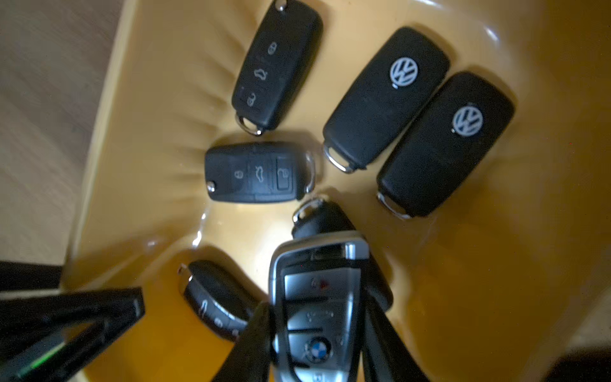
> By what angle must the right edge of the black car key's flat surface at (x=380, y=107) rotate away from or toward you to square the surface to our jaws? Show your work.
Normal (right, down, forward): [-0.24, 0.09, -0.97]
Line between the fingertips: [1.00, 0.01, -0.02]
Result: Turn it away from me by 12 deg.
